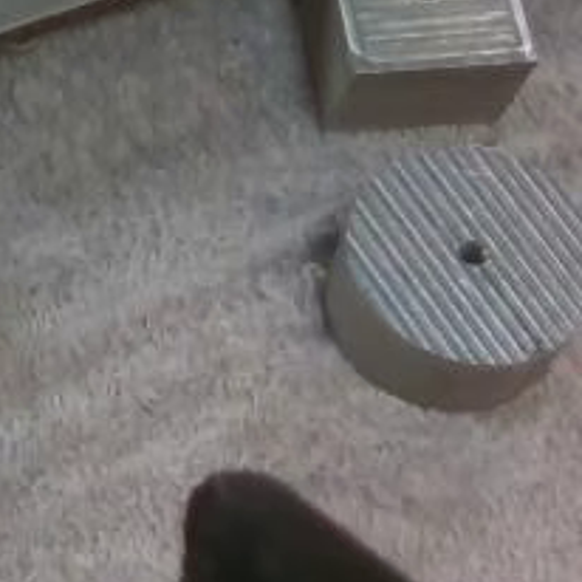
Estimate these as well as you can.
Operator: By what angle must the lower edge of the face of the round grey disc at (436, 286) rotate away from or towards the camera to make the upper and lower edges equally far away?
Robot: Turn it 21 degrees away from the camera
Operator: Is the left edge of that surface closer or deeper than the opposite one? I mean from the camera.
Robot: Closer
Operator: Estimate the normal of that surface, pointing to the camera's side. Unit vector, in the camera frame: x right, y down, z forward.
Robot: [0.17, -0.35, -0.92]
